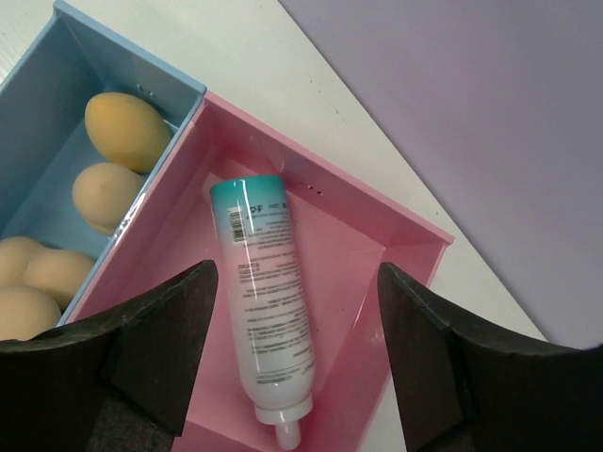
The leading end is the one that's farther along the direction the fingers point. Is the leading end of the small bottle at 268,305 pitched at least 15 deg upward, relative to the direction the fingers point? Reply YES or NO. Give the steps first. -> Ends: upper 246,177; lower 292,449
Axis, lower to upper (right, down, forward): x=-0.17, y=-0.99, z=0.03
Fingers: x=0.02, y=-0.77, z=0.64
Result: YES
